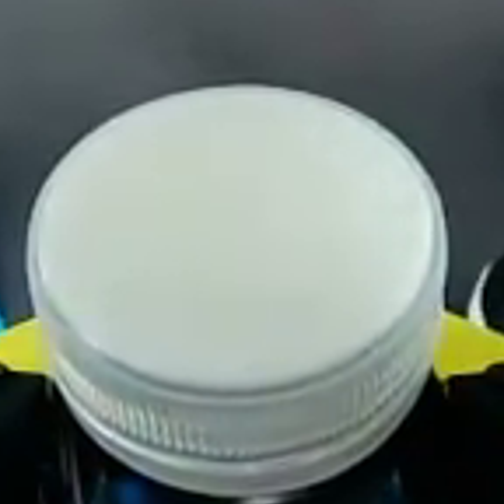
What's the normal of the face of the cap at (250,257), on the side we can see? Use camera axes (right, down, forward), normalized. x=0.01, y=-0.55, z=-0.84
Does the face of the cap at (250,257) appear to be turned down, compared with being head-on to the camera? no
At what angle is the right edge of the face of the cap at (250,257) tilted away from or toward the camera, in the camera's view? 0 degrees
